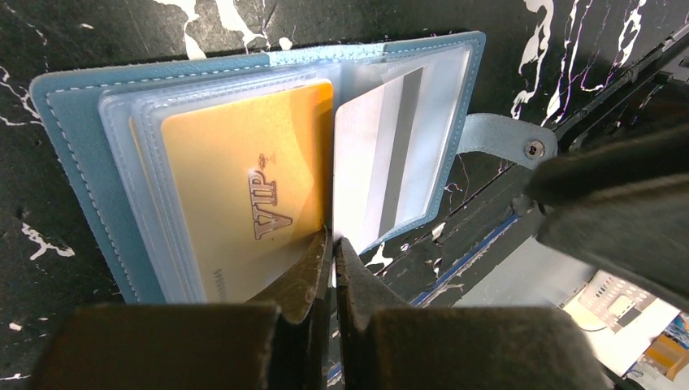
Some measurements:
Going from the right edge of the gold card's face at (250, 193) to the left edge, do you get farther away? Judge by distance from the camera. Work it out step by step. Normal (right, down, forward): x=0.58, y=0.46, z=-0.68
Result: no
